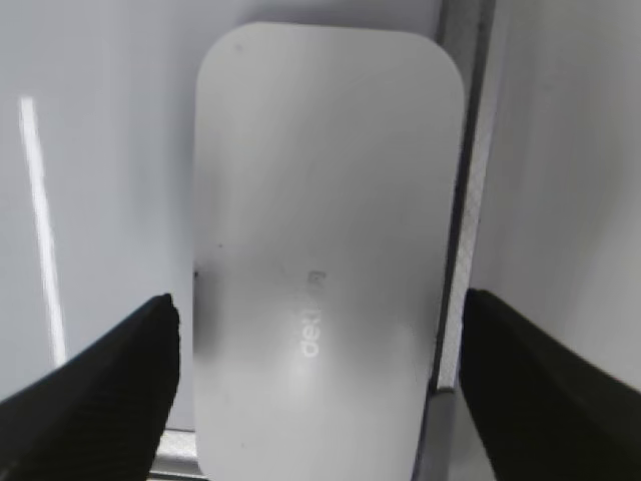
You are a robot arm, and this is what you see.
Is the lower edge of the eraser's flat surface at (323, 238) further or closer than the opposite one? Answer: Further.
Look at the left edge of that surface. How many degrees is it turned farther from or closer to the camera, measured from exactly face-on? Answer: Farther from the camera by 3 deg.
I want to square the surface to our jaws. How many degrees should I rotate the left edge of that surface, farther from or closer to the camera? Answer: Turn it closer to the camera by 4 deg.
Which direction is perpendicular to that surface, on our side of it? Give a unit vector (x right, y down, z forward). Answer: x=-0.05, y=0.26, z=-0.97
